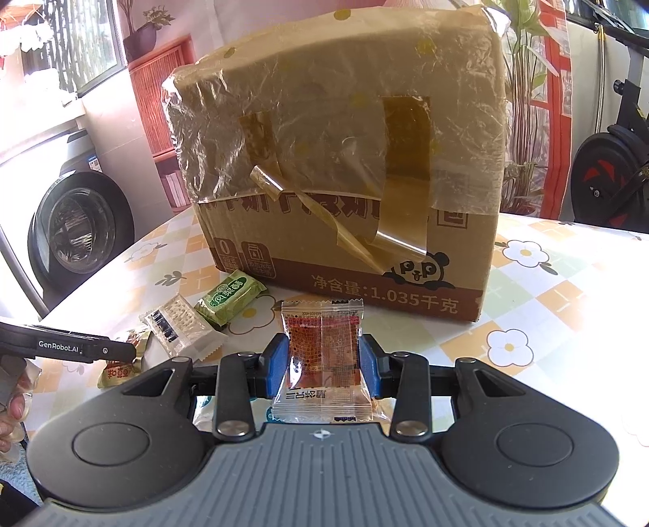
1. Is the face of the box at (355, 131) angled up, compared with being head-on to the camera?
nope
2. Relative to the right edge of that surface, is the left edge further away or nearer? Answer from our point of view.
further away
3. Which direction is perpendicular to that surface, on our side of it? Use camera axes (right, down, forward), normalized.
(-0.46, 0.57, -0.68)
